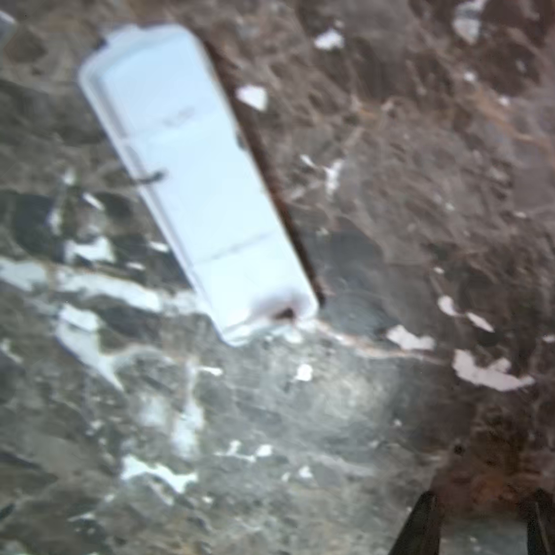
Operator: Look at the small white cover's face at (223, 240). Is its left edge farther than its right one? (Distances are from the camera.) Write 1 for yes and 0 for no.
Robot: 1
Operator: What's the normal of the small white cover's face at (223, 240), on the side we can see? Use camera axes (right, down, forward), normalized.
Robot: [-0.44, 0.20, -0.87]
